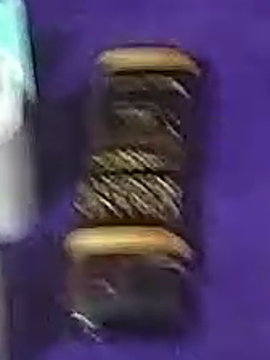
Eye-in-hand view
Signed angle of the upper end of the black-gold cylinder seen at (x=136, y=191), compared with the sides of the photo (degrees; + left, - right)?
-4
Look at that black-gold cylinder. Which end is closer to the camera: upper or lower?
lower
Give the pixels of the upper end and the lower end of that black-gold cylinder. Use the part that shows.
(x=150, y=45) and (x=127, y=338)
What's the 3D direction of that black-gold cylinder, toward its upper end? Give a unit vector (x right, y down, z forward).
(0.05, -0.71, 0.70)
